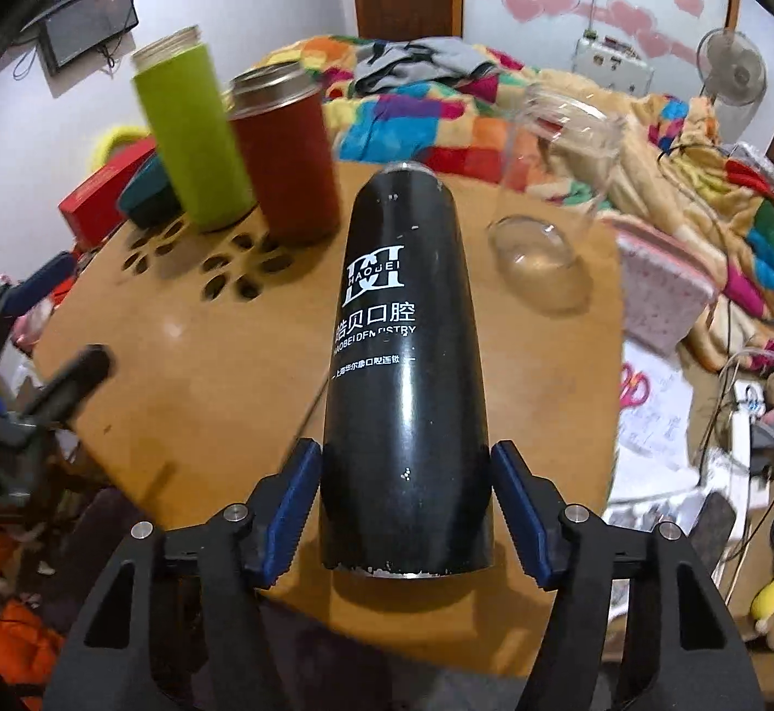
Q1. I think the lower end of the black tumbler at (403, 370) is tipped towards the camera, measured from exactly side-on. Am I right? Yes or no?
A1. Yes

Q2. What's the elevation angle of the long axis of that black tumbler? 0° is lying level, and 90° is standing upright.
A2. 0°

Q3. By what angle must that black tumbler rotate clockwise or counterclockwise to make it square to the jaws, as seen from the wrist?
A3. Turn it clockwise by 1°

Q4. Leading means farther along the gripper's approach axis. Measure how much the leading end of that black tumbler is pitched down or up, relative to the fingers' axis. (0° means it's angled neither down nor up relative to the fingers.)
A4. Up by 47°

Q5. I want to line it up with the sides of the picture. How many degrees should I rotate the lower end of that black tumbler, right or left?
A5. Turn it left by 1°

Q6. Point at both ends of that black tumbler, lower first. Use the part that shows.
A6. (406, 577) and (400, 163)

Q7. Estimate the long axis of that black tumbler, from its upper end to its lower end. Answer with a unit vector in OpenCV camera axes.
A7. x=-0.01, y=0.87, z=-0.49

